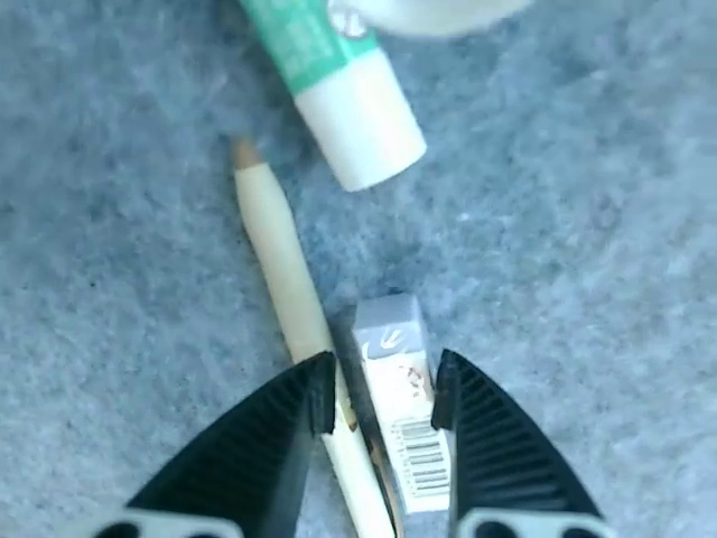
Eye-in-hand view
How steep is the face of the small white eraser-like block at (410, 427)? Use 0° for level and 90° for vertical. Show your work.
Normal (right, down, forward): (-0.04, 0.41, -0.91)
Up: (-0.05, 0.39, -0.92)
Result: 1 degree
